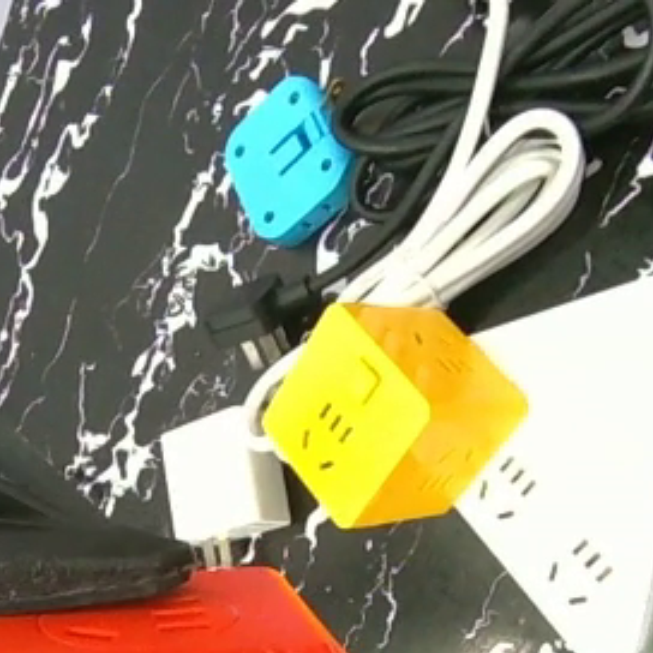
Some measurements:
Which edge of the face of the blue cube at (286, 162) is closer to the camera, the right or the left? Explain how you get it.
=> Normal (right, down, forward): [-0.54, -0.20, -0.82]
Result: right
